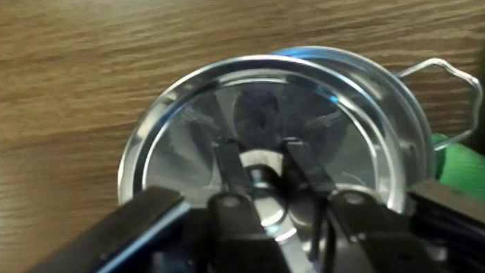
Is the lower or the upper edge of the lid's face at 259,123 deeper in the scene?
lower
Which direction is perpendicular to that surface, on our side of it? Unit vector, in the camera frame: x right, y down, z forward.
[-0.01, 0.24, -0.97]
